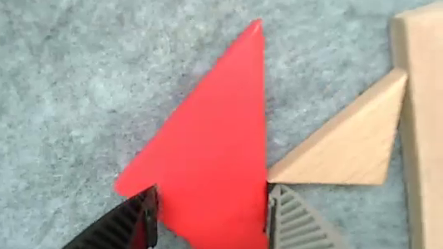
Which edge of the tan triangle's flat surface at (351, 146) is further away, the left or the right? right
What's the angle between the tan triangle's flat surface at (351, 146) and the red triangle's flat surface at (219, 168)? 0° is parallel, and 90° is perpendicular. 4 deg
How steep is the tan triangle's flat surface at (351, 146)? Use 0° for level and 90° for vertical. 1 deg
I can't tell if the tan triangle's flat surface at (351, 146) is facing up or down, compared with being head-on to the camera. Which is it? down
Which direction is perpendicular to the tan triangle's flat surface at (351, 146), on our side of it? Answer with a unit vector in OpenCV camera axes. [0.09, 0.36, -0.93]
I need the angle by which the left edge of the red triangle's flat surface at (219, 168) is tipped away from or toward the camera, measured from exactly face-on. 1 deg toward
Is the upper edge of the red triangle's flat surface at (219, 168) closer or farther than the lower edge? closer
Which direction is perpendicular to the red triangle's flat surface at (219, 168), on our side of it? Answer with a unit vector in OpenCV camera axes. [0.02, 0.34, -0.94]
